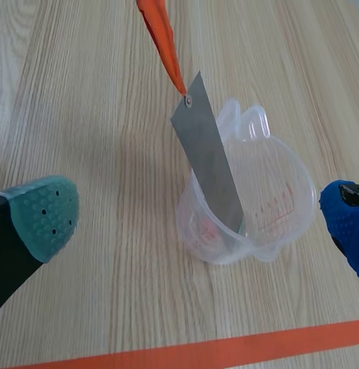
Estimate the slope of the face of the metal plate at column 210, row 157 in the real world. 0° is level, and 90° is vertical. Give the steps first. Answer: Normal (right, down, forward): [0.87, 0.11, -0.49]
Up: [0.25, -0.44, -0.86]
Result: 54 degrees
